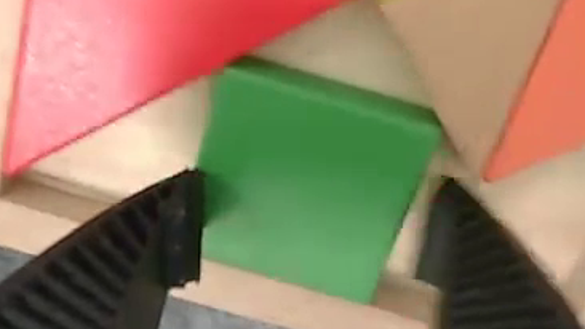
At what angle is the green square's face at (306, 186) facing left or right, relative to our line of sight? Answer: 0°
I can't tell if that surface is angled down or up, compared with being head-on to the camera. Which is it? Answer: Down
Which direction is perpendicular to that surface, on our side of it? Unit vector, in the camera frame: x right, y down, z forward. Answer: x=-0.02, y=0.46, z=-0.89
